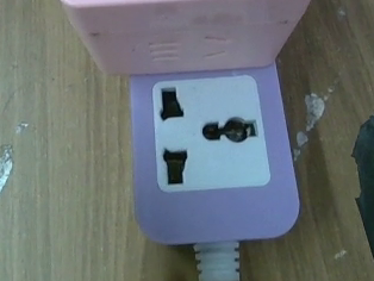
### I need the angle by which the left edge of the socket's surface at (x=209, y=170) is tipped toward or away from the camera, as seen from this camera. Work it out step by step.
Normal (right, down, forward): x=0.01, y=-0.14, z=-0.99
Result: Toward the camera by 3 deg.

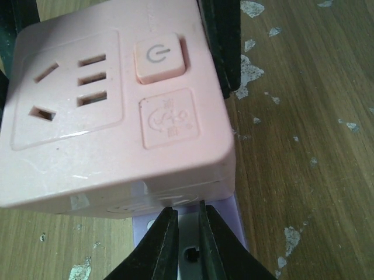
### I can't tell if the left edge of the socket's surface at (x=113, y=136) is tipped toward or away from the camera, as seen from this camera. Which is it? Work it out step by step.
Normal (right, down, forward): x=-0.19, y=-0.35, z=-0.92
Result: Away from the camera.

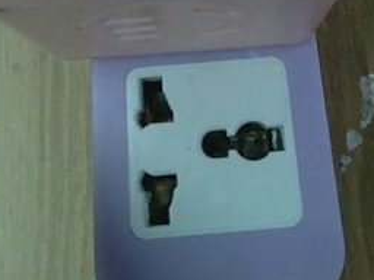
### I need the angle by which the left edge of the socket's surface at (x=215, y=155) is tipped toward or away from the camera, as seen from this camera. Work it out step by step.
Normal (right, down, forward): x=-0.06, y=-0.06, z=-1.00
Result: Away from the camera by 1 deg.

